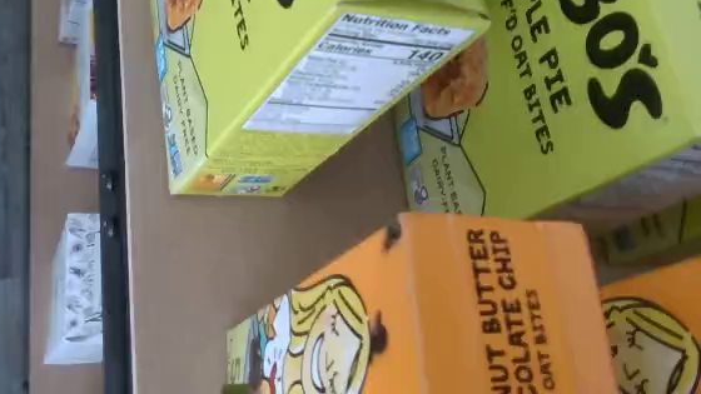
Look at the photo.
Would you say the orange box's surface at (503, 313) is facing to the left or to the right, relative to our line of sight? Right.
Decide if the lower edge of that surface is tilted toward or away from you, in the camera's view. Toward.
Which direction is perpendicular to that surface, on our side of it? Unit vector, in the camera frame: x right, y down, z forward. [0.35, -0.32, -0.88]
